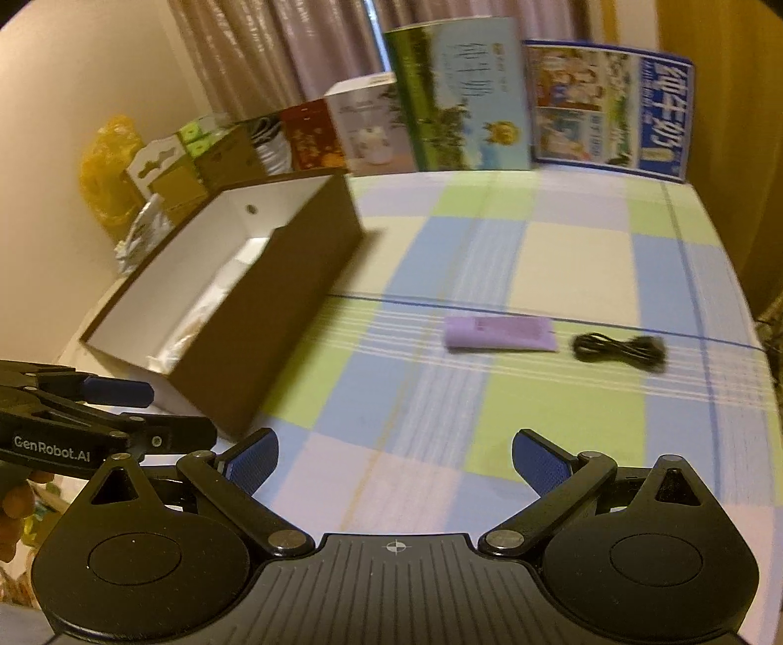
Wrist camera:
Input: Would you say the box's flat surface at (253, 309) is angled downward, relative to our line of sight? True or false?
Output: True
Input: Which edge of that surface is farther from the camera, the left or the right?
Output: Right
